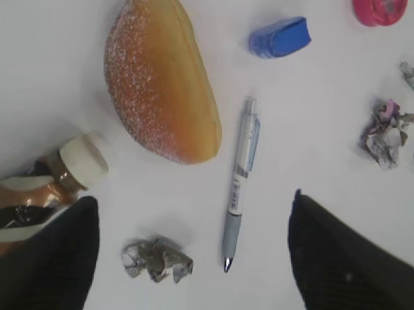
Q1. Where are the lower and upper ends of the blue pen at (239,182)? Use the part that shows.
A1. (224,271) and (255,98)

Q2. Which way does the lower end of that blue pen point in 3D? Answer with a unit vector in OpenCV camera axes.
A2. [-0.15, 0.95, 0.26]

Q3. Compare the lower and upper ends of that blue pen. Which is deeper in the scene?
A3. lower

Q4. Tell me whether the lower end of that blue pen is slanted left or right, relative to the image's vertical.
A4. left

